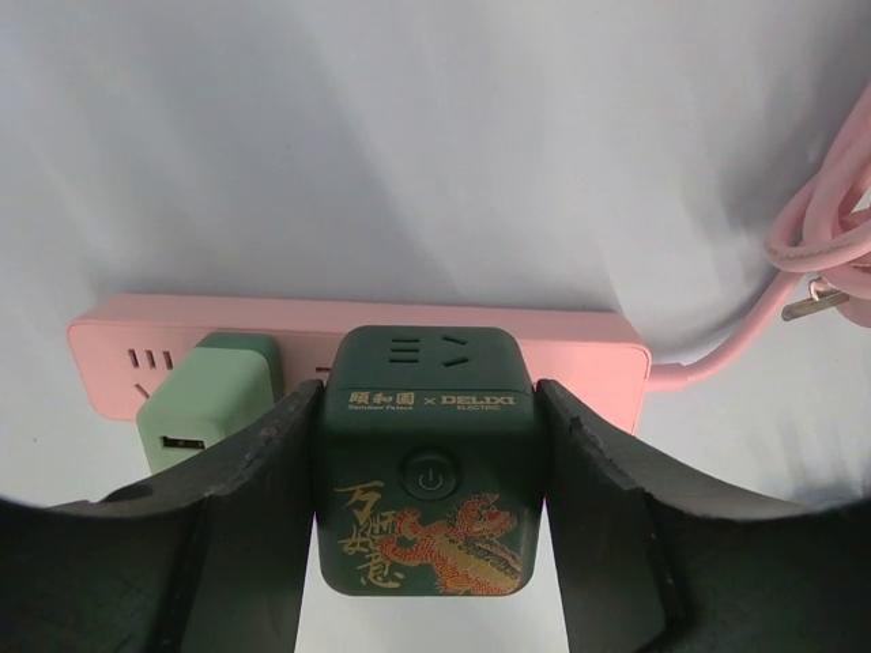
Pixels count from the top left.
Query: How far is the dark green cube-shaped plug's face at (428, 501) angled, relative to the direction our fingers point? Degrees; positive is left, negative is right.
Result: -2
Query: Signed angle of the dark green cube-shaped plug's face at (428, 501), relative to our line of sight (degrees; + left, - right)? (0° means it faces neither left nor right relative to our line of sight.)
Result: -1
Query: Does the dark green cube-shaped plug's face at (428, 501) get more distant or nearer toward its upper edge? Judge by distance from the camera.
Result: Nearer
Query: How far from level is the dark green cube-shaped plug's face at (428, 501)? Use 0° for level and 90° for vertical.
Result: 9 deg
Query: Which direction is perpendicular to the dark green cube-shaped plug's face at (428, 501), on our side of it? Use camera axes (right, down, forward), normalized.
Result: [0.02, 0.29, -0.96]
